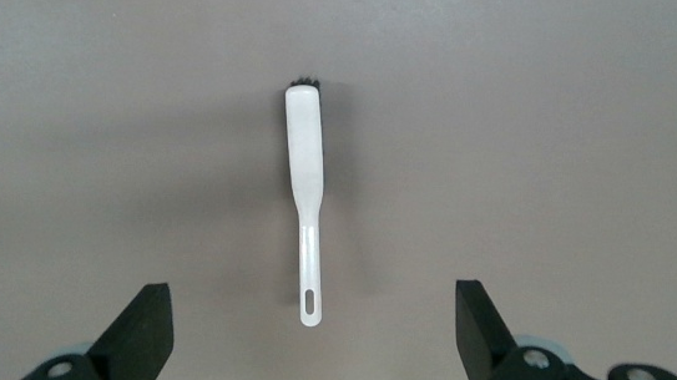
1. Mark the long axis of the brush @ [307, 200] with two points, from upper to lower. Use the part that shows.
[302, 84] and [313, 326]
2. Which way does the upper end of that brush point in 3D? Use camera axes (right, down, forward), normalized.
x=-0.04, y=-0.96, z=-0.27
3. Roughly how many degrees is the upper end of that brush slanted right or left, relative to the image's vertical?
Left by 3 degrees
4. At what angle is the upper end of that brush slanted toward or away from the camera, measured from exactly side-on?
Toward by 18 degrees
